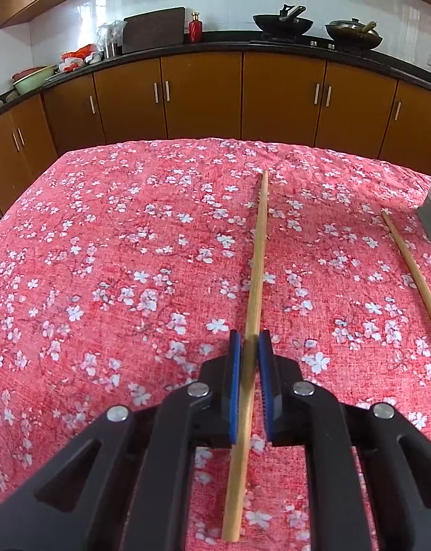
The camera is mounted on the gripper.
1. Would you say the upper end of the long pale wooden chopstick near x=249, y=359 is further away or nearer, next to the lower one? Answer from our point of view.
further away
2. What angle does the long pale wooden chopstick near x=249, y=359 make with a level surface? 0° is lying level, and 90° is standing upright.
0°
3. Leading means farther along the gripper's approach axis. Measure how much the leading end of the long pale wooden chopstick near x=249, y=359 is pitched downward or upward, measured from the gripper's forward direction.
up by 36°
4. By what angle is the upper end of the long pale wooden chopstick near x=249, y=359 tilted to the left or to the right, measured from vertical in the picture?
right by 5°
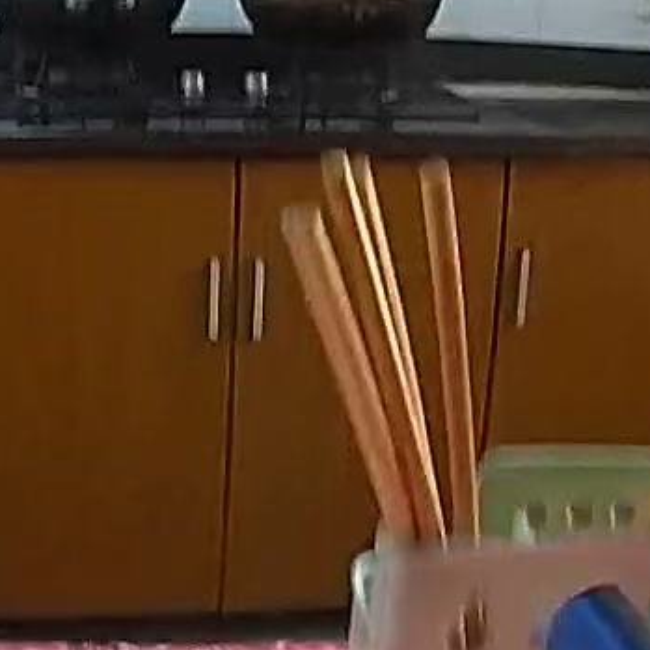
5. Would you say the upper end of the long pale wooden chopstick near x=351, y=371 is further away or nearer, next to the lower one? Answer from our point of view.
nearer
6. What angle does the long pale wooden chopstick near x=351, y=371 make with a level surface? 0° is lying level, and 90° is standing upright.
62°
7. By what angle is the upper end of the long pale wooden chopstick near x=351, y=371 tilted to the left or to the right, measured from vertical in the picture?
left by 18°
